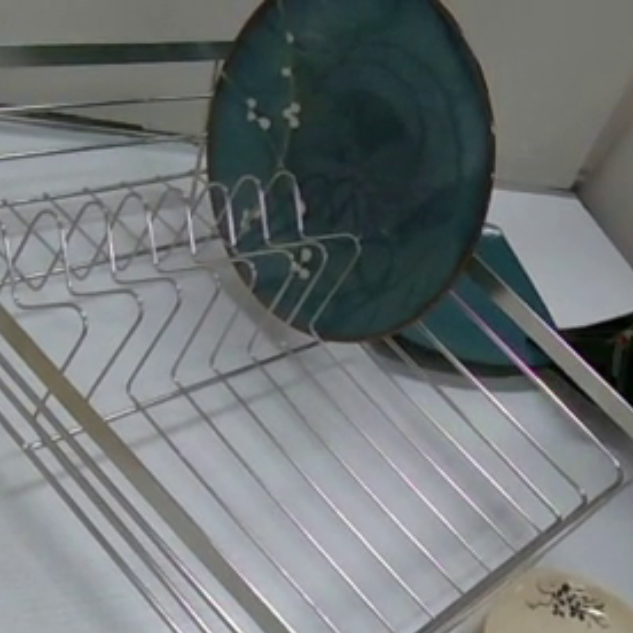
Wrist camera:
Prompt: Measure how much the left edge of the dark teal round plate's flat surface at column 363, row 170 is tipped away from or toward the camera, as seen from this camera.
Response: 32° away from the camera

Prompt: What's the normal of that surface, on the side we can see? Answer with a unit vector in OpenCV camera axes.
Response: (-0.57, -0.01, -0.82)

